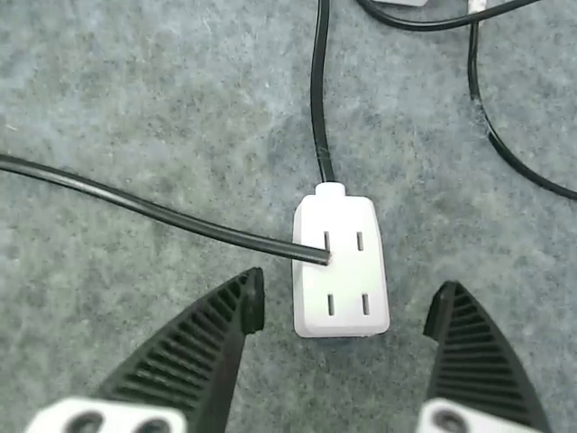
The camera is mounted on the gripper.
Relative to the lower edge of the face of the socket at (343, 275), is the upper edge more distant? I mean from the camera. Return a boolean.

True

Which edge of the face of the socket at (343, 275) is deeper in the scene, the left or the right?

The right edge.

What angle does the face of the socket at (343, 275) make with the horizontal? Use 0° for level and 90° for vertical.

7°.

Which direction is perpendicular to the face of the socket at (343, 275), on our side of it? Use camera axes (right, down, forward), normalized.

x=0.07, y=-0.29, z=-0.95

